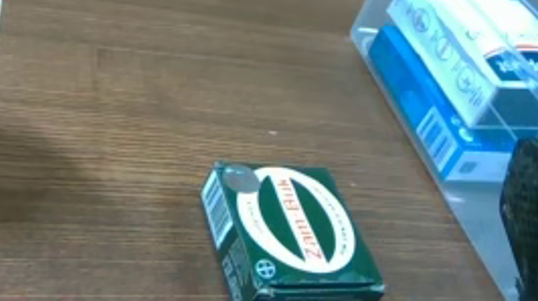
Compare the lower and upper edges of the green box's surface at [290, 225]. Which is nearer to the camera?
The lower edge.
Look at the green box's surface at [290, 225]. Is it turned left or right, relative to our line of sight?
Right.
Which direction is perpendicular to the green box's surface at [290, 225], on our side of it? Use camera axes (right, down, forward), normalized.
[0.36, -0.68, -0.64]
